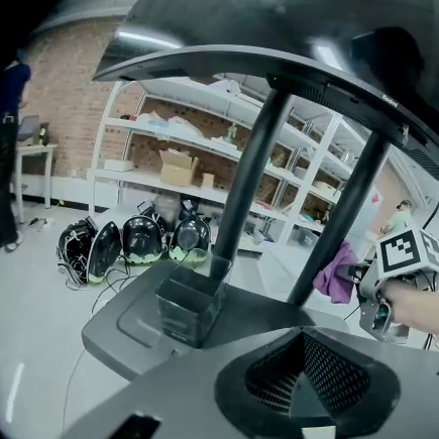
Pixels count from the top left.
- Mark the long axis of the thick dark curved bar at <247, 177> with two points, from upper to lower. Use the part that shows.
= <286, 93> and <222, 259>
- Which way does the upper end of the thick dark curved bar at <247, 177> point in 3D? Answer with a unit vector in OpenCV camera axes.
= (0.25, -0.92, -0.29)
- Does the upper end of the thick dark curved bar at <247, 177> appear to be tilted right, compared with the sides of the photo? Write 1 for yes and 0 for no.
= 1
